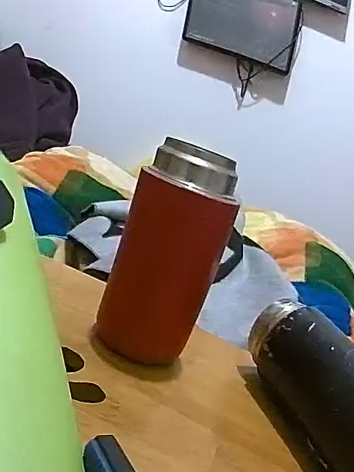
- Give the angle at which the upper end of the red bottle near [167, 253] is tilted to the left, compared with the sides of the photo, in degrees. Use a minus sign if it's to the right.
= -19
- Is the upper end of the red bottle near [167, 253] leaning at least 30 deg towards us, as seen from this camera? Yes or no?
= No.
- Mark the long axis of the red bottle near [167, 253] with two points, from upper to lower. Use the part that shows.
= [200, 147] and [128, 358]
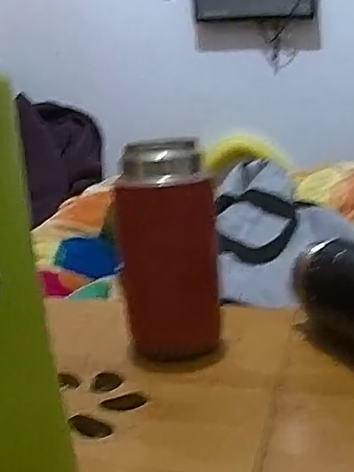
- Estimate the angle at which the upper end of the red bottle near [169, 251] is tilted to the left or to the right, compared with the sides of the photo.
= 4 deg left.
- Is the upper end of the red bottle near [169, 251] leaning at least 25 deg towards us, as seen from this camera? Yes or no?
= No.
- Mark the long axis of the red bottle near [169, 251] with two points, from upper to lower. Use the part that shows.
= [161, 139] and [177, 362]
